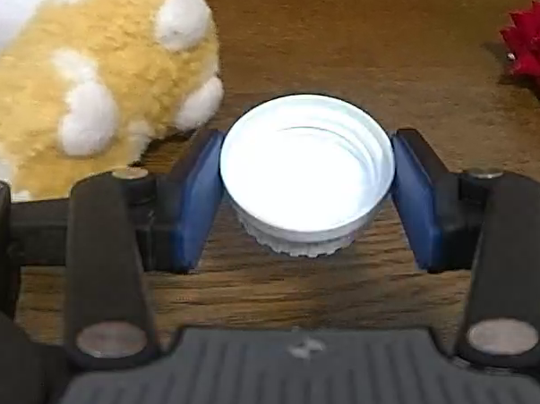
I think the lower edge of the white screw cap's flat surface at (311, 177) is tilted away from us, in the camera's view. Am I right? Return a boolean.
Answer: False
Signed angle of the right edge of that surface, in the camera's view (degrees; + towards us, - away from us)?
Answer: -5
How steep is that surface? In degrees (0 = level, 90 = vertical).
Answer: 19 degrees
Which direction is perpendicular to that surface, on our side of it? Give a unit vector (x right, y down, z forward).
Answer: (0.02, -0.43, -0.90)
